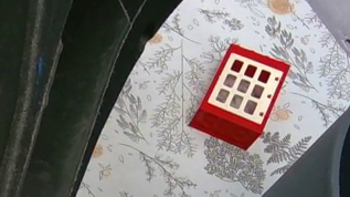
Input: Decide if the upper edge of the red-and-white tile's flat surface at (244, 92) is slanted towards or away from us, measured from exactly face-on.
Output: away
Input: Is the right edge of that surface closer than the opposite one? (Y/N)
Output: N
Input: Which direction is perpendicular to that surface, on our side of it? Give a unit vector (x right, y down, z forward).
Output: x=0.27, y=-0.60, z=-0.76
